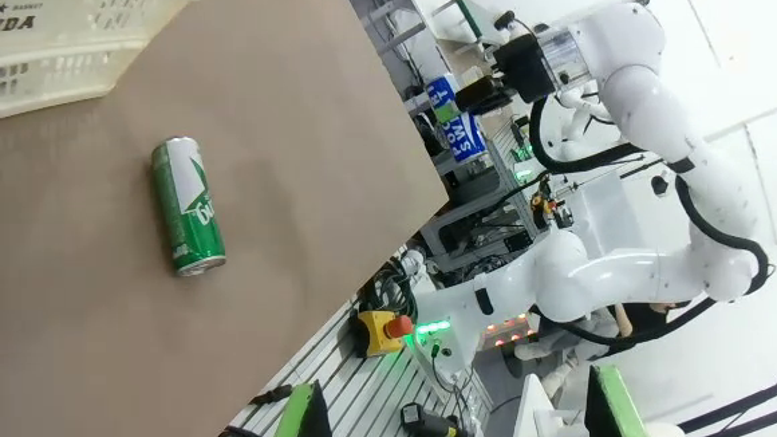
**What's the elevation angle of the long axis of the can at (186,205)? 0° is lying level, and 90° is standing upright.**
0°.

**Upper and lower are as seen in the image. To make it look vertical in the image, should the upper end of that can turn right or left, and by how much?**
Turn it 12° right.

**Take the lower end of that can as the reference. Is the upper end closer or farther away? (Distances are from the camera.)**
Farther away.

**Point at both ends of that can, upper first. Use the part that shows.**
(173,137) and (203,272)

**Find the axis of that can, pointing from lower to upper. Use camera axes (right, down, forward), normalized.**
[-0.31, -0.93, 0.18]

